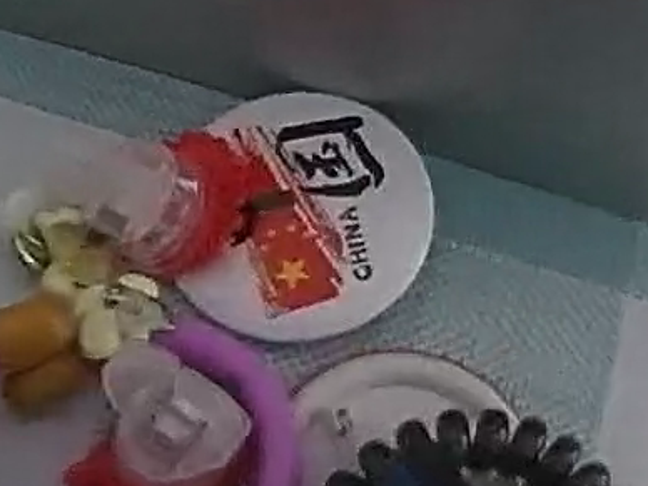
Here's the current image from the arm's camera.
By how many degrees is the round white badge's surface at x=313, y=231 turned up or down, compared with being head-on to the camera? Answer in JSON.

{"direction": "up", "degrees": 25}

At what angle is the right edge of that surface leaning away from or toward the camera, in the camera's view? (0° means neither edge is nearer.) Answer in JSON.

{"direction": "toward", "degrees": 3}

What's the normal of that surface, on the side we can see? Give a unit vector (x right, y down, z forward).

x=-0.03, y=-0.41, z=-0.91

